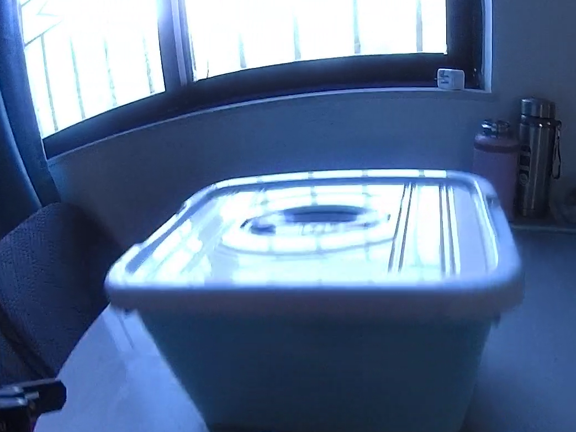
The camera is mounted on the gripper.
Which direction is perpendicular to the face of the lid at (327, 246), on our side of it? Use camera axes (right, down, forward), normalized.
[-0.15, -0.93, -0.34]
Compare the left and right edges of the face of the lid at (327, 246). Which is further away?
The left edge.
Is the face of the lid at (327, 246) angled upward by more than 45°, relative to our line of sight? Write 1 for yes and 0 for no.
1
